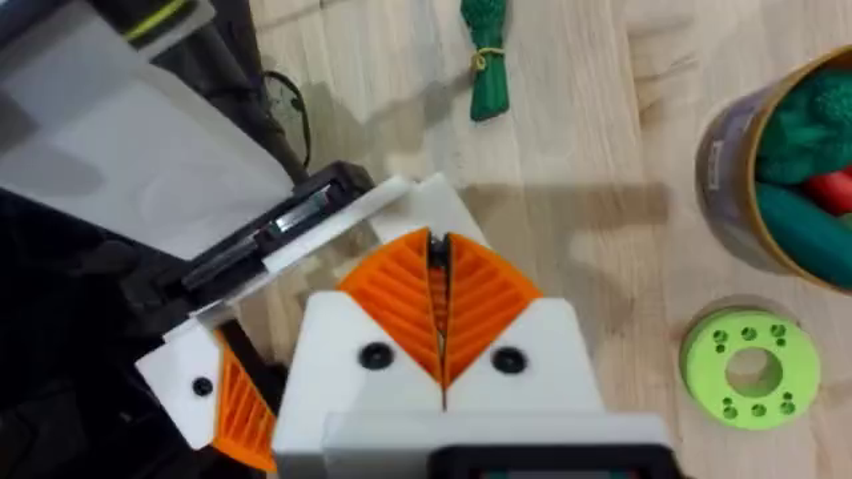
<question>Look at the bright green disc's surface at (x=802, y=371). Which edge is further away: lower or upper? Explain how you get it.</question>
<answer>Normal (right, down, forward): (-0.16, 0.10, -0.98)
Result: The lower edge</answer>
